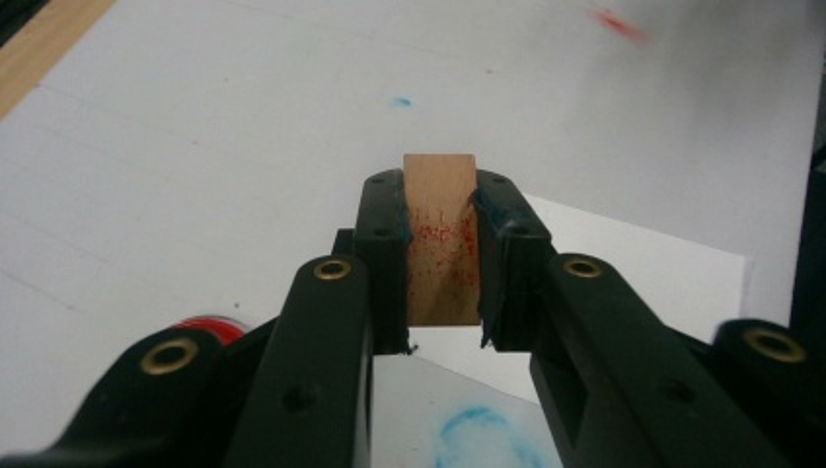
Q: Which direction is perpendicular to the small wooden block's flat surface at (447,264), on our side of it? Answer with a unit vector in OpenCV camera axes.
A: x=0.06, y=-0.07, z=-1.00
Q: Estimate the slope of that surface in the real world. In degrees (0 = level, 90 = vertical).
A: 22°
